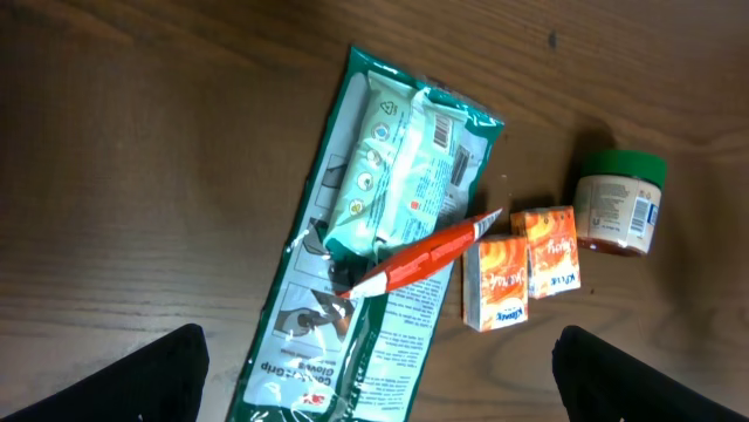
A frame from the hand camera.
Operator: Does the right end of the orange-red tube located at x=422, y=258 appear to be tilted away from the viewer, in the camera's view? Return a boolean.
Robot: True
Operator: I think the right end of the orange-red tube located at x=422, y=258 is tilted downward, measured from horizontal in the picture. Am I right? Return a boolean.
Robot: False
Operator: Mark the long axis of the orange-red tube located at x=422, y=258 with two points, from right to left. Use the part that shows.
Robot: x=504, y=212 and x=342, y=303
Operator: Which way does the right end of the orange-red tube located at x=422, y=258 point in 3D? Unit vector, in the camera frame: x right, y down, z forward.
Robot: x=0.85, y=-0.40, z=0.35
